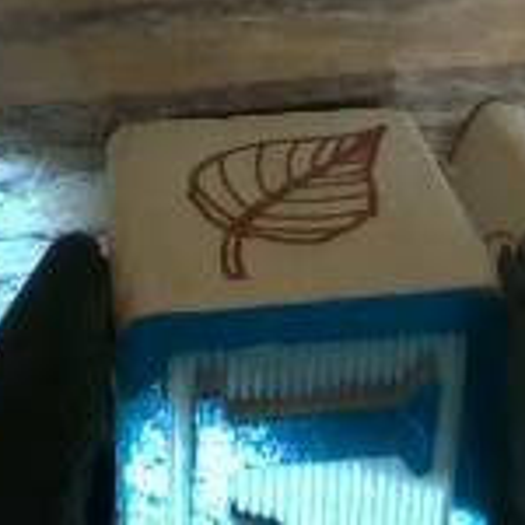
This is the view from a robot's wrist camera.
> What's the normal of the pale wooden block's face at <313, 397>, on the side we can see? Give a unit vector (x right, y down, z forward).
(0.14, 0.48, -0.86)
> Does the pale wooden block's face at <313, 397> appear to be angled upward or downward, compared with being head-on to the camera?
Down.
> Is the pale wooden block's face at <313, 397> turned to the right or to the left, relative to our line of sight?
Right.
